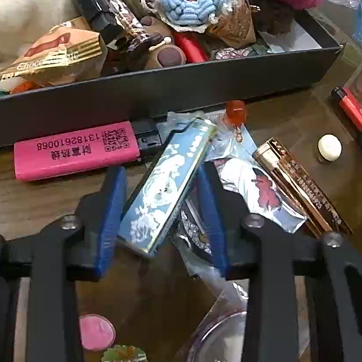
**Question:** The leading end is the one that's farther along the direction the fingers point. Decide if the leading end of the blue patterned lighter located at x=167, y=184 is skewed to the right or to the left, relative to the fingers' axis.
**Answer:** right

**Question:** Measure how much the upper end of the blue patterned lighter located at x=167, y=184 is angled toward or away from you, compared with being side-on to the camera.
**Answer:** away by 21 degrees

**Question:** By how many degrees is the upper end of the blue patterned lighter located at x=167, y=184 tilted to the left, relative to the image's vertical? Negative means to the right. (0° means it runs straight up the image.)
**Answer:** -28

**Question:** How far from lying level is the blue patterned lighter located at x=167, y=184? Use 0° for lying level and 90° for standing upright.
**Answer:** 3 degrees

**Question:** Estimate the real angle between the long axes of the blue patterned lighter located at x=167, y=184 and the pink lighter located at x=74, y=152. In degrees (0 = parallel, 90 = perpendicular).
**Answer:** 42 degrees

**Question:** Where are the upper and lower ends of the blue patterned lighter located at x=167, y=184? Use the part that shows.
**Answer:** x=202, y=117 and x=131, y=249

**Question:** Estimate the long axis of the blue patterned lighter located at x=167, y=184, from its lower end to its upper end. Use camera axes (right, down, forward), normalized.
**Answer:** x=0.42, y=-0.83, z=0.37

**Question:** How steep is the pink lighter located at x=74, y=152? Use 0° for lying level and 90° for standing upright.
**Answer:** 1 degree

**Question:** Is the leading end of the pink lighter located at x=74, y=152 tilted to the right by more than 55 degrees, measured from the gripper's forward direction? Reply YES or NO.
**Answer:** YES

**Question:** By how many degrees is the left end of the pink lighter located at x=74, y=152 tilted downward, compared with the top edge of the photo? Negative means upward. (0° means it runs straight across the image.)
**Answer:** 14

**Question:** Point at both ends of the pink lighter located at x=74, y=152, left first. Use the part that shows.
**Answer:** x=13, y=167 and x=136, y=137

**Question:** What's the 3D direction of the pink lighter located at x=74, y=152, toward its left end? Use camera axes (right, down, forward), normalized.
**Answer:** x=-0.90, y=0.31, z=-0.30

